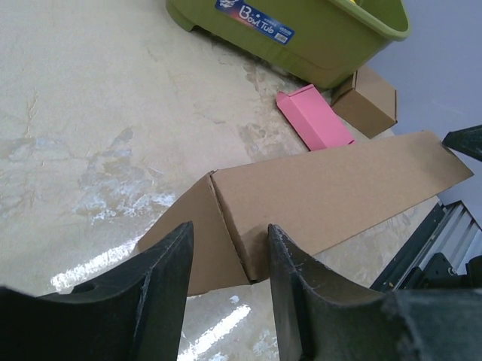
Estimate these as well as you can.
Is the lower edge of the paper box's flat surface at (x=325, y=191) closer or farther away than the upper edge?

Closer.

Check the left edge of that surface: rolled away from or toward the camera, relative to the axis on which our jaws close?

Toward.

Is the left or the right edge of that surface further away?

Right.

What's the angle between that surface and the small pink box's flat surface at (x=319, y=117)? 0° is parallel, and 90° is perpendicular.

8 degrees.

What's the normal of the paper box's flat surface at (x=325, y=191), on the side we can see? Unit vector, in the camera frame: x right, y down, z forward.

[0.39, -0.51, -0.76]

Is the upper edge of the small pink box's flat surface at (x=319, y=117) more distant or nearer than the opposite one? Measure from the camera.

More distant.

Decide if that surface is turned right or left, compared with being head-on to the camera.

Right.

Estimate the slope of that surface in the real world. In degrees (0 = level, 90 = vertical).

1 degree.

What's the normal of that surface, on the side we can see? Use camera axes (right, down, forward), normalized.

[0.47, -0.40, -0.78]

